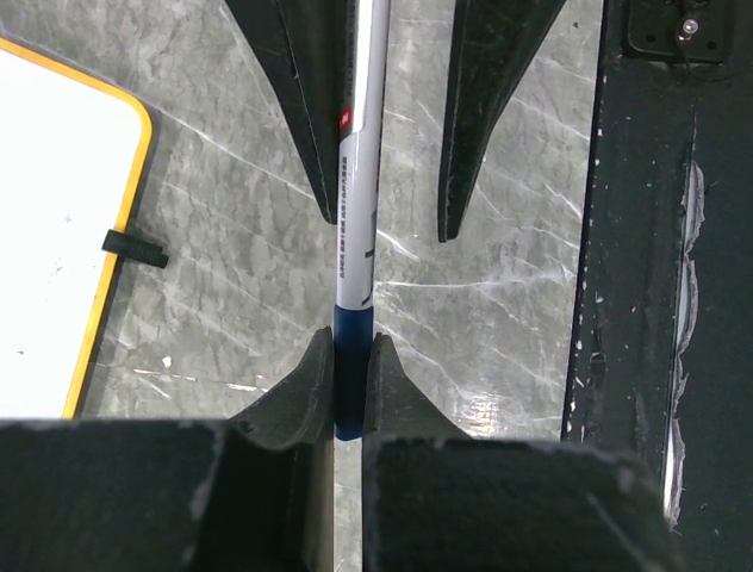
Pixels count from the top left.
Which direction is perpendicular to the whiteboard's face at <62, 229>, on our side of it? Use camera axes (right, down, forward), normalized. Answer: [0.57, 0.06, -0.82]
